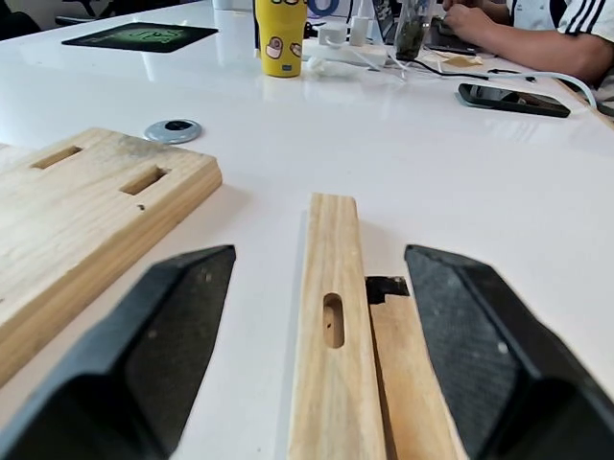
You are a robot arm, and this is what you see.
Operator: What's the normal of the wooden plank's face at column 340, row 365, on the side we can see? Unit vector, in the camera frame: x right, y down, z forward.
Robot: [0.04, -0.74, -0.67]
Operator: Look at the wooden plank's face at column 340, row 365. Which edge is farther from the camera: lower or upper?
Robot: The upper edge
